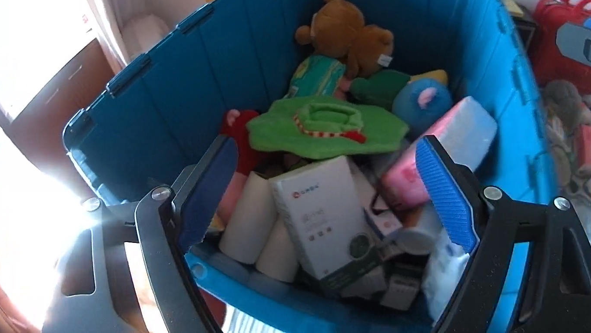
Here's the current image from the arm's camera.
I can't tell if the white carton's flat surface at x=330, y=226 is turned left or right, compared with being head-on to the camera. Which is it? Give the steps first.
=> Normal (right, down, forward): [0.35, 0.04, -0.94]
Result: Right.
